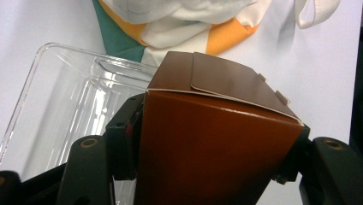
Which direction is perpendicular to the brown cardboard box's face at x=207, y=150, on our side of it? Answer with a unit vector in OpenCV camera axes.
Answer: (-0.05, 0.41, -0.91)
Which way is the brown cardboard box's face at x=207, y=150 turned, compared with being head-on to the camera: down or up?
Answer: Down
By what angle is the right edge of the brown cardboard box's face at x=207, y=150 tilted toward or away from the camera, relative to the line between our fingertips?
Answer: 3 degrees toward the camera
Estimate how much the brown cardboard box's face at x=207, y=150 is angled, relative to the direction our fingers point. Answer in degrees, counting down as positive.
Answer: 7
